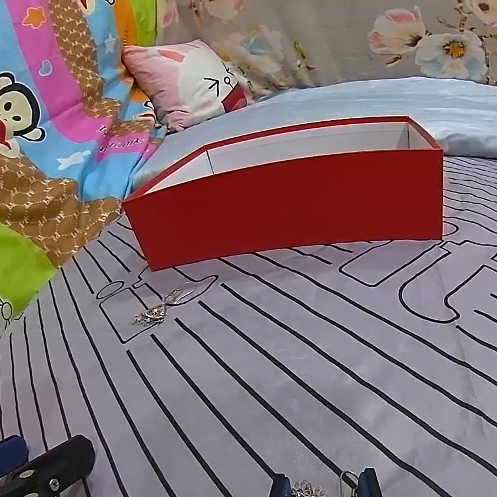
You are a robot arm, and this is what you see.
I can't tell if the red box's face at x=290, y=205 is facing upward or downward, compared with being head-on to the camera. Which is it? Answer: down
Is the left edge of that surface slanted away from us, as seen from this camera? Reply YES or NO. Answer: YES
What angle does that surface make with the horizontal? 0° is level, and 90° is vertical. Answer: 89 degrees
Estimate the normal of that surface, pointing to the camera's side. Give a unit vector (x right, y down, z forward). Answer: (-0.23, 0.50, -0.83)
